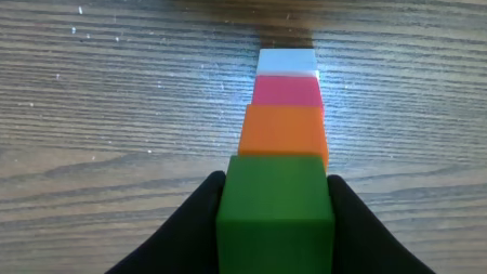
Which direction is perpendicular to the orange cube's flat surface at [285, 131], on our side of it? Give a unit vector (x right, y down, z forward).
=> (-0.05, -0.80, -0.59)
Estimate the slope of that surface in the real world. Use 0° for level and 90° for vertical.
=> 87°
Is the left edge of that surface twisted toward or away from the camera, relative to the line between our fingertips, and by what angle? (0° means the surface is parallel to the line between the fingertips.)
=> away by 1°
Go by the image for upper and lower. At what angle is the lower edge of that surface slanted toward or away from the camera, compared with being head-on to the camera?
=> toward by 54°
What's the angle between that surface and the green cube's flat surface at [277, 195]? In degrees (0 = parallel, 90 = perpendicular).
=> 0°
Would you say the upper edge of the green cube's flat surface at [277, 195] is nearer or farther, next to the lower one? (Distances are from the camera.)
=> farther
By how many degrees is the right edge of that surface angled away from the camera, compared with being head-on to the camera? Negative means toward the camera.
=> 0
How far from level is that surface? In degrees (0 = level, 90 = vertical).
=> 87°
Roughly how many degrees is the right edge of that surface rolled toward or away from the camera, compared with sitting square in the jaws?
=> toward by 1°
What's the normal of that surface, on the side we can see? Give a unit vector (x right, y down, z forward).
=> (-0.04, -0.80, -0.59)
